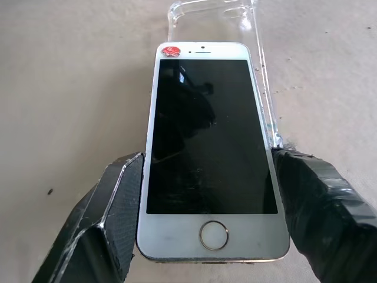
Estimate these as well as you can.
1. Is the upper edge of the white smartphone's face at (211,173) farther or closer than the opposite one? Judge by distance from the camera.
farther
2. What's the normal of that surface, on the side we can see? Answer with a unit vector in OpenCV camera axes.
x=-0.02, y=-0.51, z=-0.86
